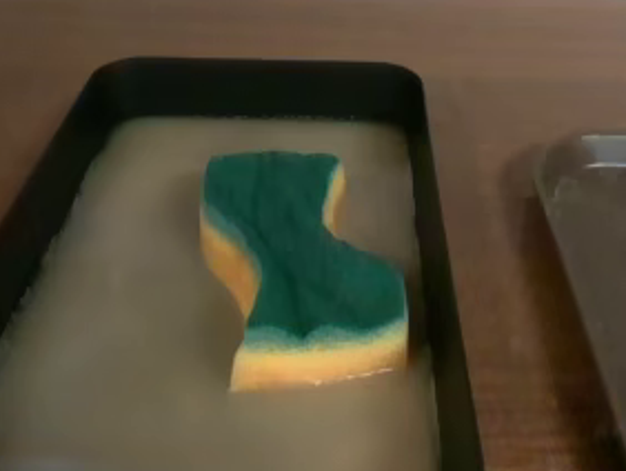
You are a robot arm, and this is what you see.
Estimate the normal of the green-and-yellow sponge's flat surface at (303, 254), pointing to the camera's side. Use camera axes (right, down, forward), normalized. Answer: [-0.03, -0.71, -0.70]
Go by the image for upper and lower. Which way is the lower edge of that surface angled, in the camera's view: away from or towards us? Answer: Towards us
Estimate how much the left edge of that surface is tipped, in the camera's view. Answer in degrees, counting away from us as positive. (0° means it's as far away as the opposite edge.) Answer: 3
